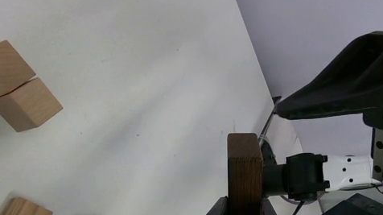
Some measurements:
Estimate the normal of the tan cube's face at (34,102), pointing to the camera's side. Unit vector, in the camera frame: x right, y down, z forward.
(0.81, -0.22, -0.55)

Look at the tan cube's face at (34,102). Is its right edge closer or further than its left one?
Further.

